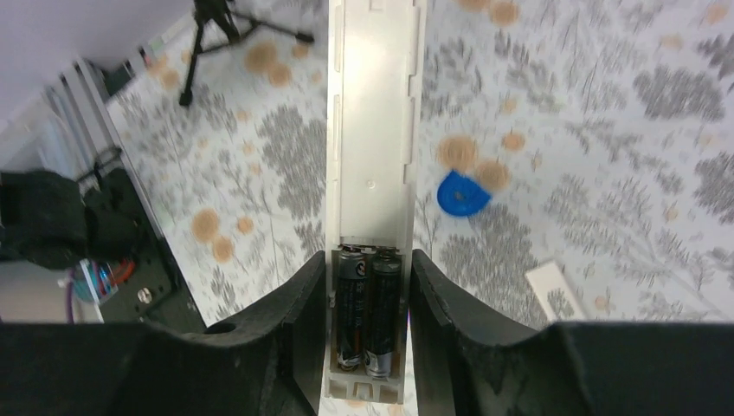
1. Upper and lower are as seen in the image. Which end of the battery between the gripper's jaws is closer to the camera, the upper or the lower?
The upper end
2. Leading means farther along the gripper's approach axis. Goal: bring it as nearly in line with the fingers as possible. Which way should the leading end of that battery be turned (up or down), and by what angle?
Turn it down by 50°
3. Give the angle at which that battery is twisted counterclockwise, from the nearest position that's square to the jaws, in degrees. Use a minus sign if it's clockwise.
-3
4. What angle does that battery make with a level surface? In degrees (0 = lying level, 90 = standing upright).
20°
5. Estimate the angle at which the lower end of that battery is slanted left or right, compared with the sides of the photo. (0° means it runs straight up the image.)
Left by 2°
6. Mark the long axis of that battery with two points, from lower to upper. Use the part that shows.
(349,370) and (352,247)
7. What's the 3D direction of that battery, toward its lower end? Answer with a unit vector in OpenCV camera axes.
(-0.04, 0.99, 0.16)
